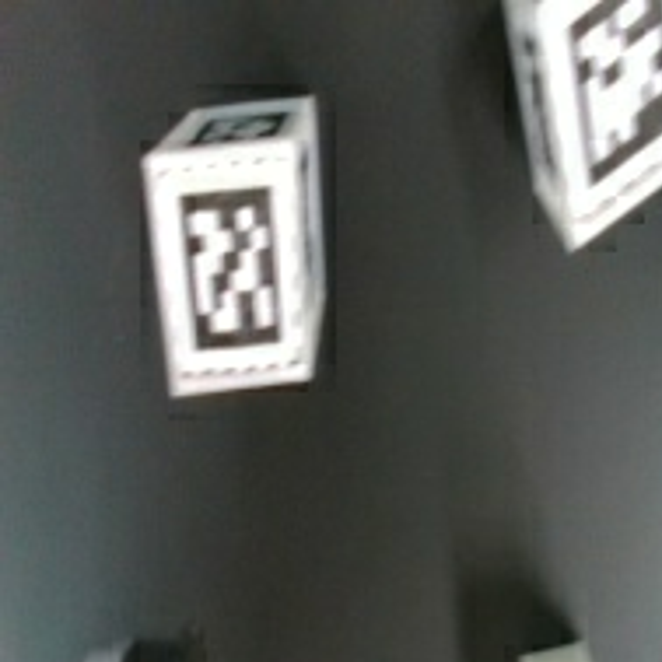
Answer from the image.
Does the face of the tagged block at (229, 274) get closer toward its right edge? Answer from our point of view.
yes
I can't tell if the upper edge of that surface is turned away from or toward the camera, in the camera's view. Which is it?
toward
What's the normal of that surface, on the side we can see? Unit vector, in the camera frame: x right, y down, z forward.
x=-0.07, y=0.35, z=-0.93
